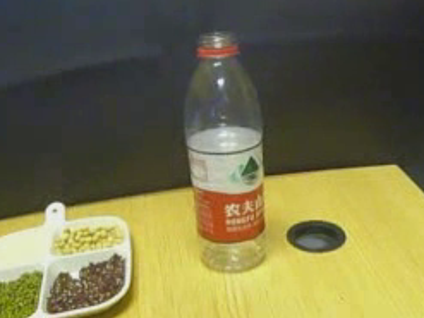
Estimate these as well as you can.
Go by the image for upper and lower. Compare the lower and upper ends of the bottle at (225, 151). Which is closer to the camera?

upper

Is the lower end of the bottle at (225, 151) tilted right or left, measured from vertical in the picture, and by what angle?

right by 5°

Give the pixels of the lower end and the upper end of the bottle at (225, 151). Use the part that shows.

(234, 271) and (214, 32)

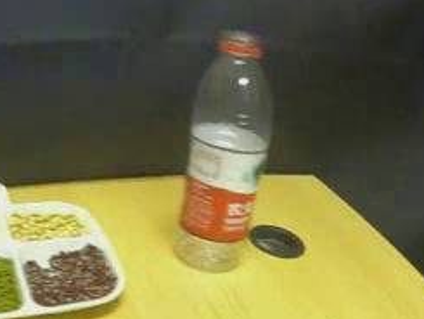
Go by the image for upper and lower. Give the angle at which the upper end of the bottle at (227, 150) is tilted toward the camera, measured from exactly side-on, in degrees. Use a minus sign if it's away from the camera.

10

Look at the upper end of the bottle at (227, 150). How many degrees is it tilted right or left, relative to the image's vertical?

right by 8°

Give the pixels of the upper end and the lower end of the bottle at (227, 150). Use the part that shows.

(238, 31) and (204, 270)

